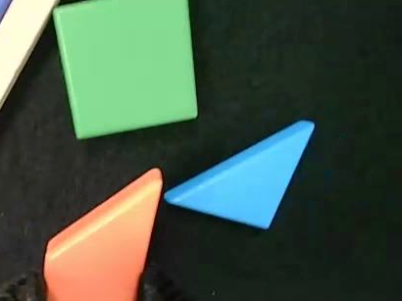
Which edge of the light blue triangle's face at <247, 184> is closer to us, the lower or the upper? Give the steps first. Normal (right, down, forward): [0.26, 0.22, -0.94]
Result: upper
